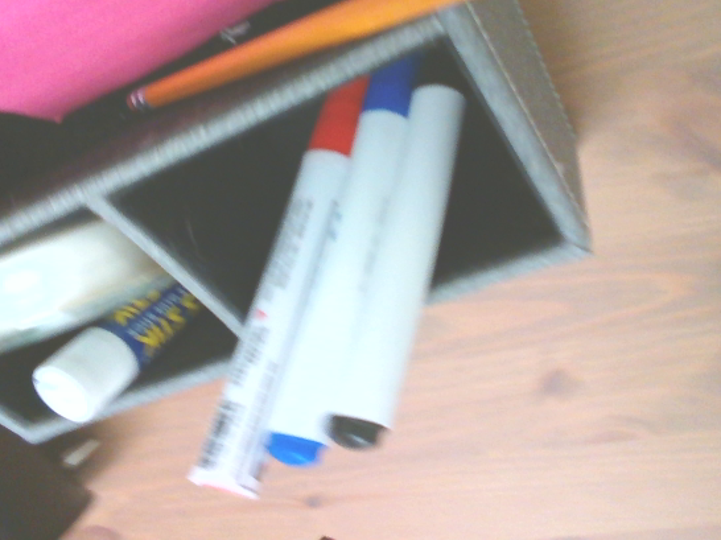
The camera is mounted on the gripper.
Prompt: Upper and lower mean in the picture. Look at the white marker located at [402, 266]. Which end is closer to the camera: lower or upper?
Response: lower

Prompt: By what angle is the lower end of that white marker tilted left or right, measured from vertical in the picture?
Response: left by 15°

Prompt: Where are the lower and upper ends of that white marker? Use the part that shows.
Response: [355, 449] and [450, 86]

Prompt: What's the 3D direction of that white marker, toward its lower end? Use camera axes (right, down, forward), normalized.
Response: x=-0.26, y=0.91, z=-0.32

